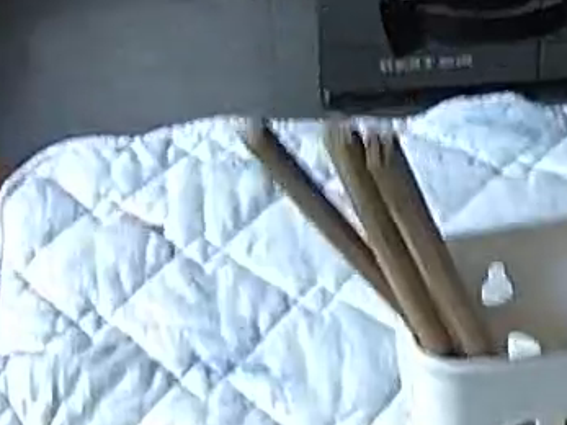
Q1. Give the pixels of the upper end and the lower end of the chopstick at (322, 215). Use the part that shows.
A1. (246, 122) and (401, 306)

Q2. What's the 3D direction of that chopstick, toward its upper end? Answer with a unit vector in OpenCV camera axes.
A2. [-0.49, -0.53, -0.69]

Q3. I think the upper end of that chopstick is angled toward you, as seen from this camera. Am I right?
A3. Yep.

